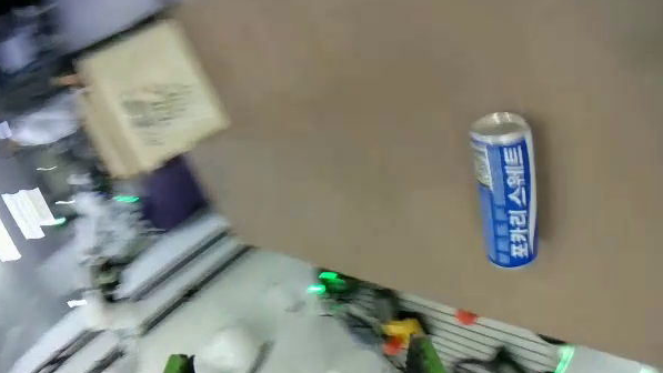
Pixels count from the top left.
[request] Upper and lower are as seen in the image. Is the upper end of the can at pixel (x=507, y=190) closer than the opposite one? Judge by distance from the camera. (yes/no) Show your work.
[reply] Ends: upper (x=497, y=112); lower (x=513, y=268)
Axis, lower to upper (right, down, forward): x=-0.30, y=-0.87, z=-0.39
Result: Yes
